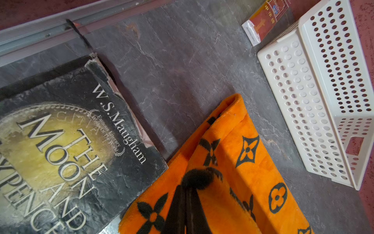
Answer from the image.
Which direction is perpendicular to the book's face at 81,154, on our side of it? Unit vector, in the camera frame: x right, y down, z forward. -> [0.42, -0.05, -0.91]
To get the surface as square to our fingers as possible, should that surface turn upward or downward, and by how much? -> turn it down by 30°
